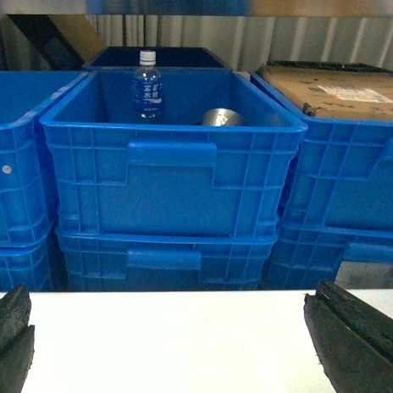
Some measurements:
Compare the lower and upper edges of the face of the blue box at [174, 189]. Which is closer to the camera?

Upper.

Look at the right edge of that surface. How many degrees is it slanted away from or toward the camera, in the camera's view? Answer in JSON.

{"direction": "away", "degrees": 3}

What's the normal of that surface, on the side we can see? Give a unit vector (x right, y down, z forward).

[0.10, 0.51, -0.85]

